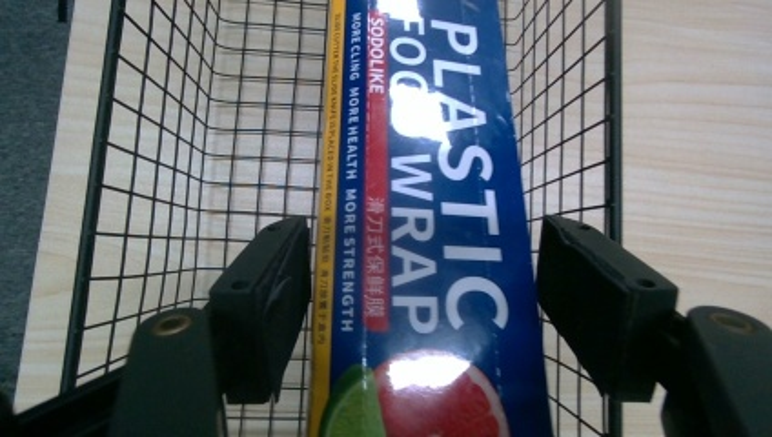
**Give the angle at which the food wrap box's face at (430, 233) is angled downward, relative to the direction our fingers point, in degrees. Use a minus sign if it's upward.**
-39

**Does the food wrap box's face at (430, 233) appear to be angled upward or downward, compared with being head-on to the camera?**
up

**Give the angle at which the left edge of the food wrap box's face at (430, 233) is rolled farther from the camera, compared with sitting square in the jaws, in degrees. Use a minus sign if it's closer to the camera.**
-9

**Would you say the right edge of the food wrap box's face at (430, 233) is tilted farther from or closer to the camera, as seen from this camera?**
farther

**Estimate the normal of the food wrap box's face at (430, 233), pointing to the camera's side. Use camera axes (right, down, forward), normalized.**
x=0.16, y=-0.36, z=-0.92

